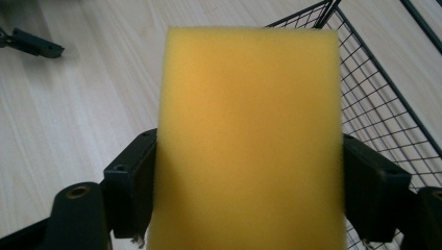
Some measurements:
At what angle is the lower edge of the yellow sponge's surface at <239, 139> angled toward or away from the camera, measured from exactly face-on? 3° toward.
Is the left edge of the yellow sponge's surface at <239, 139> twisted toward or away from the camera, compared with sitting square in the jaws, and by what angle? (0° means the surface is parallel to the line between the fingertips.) 1° away.
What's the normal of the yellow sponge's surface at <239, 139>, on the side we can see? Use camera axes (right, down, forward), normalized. (-0.01, -0.11, -0.99)
